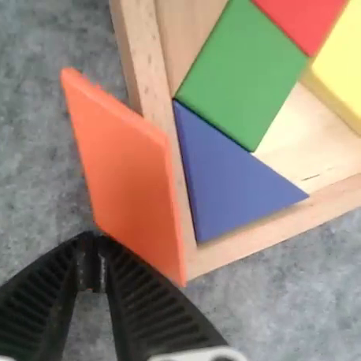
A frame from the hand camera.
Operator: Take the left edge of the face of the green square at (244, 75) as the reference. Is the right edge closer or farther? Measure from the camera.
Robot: Farther.
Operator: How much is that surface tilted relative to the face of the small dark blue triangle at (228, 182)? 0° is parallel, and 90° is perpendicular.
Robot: 1°.
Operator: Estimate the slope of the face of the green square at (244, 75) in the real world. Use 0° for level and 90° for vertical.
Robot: 2°.
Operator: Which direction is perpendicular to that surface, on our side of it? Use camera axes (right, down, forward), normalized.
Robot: x=0.51, y=0.23, z=-0.83
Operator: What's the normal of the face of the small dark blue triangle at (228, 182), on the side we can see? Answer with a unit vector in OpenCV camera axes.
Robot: x=0.53, y=0.24, z=-0.81
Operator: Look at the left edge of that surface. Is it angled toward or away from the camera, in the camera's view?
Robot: Toward the camera.
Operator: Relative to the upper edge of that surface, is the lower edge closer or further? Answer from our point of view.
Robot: Further.
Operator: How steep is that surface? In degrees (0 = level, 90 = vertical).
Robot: 0°.
